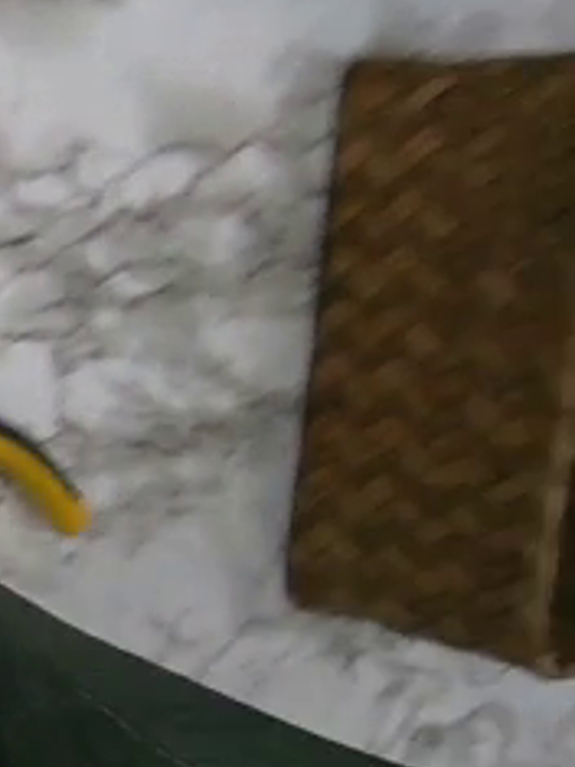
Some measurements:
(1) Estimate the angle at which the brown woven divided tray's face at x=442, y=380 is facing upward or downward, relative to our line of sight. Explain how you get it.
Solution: Normal (right, down, forward): [-0.53, 0.04, -0.85]
Result: down by 2°
